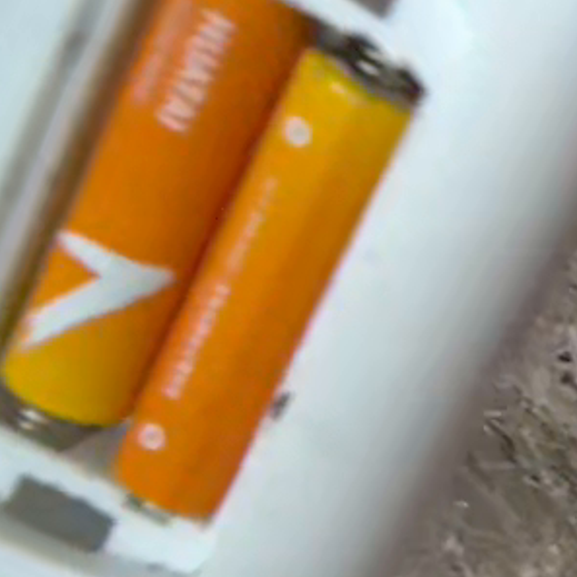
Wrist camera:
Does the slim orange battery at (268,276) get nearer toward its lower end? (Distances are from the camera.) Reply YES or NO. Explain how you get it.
Ends: lower (158,509); upper (374,52)
Axis, upper to lower (right, down, forward): [-0.38, 0.84, 0.39]
Result: NO
